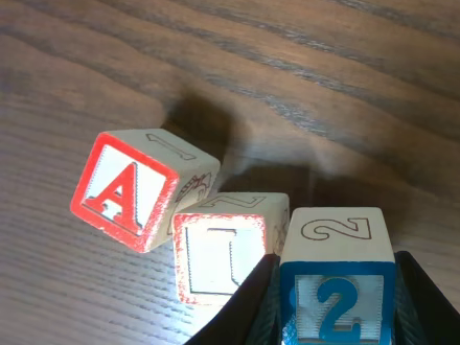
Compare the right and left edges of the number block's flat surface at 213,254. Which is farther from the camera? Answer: Left
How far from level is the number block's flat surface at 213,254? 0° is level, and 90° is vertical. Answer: 0°
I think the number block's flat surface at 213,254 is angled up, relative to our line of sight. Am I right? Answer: No
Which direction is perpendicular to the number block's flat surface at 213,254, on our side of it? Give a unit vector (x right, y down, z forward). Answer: (-0.39, 0.14, -0.91)
